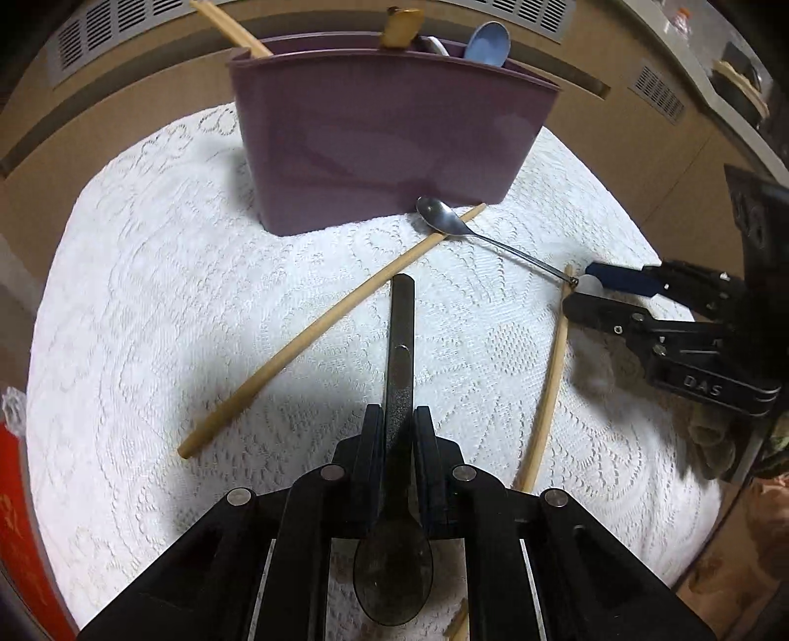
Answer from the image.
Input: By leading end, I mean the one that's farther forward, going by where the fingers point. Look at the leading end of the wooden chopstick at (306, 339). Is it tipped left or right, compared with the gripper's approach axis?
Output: right
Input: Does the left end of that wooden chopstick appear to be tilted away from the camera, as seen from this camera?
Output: no
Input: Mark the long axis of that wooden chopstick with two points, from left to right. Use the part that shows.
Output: (180, 455) and (441, 231)
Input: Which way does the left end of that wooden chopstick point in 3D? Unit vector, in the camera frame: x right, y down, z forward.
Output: [-0.66, 0.61, -0.44]
